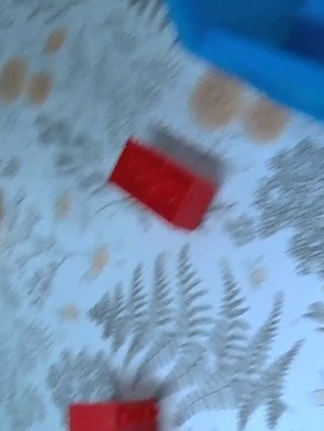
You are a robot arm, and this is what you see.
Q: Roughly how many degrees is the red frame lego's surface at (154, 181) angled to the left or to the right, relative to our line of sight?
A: Left by 44 degrees
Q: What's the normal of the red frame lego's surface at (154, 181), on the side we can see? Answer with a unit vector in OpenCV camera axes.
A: (-0.67, -0.16, -0.72)
